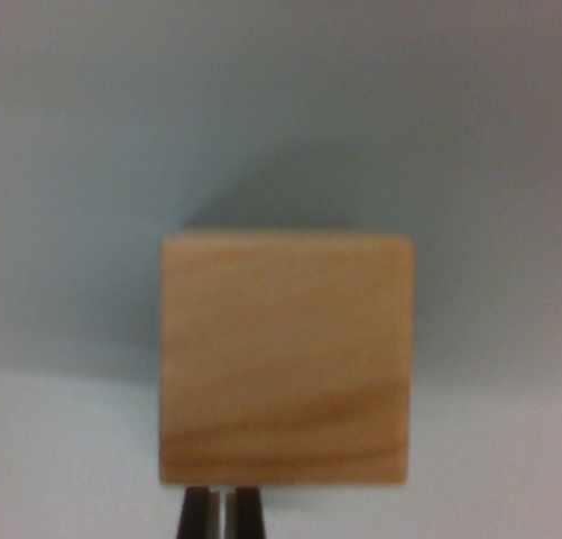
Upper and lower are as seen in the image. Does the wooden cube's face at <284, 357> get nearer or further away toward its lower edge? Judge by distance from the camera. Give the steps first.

Normal (right, down, forward): [0.09, 0.10, -0.99]
Result: Further away

